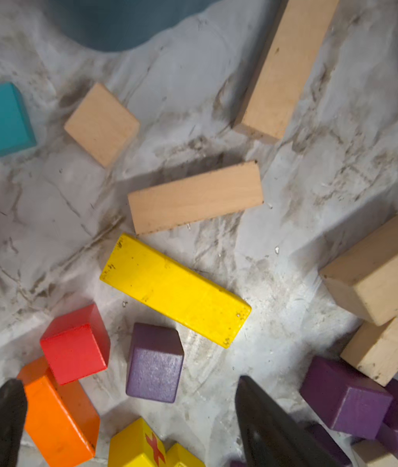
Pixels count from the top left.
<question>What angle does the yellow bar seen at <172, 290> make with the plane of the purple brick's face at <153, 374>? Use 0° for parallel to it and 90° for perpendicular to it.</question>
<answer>4 degrees</answer>
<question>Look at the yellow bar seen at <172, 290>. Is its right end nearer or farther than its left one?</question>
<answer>farther</answer>
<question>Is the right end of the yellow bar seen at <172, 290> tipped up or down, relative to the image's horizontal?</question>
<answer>down</answer>
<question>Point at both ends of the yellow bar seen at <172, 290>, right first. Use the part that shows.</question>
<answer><242, 329> and <110, 255></answer>
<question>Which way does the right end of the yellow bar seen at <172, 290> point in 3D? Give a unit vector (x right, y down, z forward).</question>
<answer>[0.83, 0.48, 0.28]</answer>
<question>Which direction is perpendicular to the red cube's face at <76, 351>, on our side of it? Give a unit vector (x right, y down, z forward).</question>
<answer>[0.25, 0.08, -0.97]</answer>
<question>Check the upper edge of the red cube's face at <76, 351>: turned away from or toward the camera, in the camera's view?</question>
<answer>toward</answer>
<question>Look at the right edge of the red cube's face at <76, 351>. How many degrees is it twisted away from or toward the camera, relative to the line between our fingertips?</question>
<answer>0 degrees</answer>
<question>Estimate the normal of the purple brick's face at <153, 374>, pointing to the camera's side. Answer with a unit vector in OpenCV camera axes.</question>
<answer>[0.18, 0.09, -0.98]</answer>
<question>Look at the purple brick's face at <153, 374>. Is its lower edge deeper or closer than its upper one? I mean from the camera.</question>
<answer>deeper</answer>
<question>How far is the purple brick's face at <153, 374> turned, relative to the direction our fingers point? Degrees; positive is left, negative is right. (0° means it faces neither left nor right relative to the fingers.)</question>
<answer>4</answer>
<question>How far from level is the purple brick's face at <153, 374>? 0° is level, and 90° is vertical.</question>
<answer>5 degrees</answer>
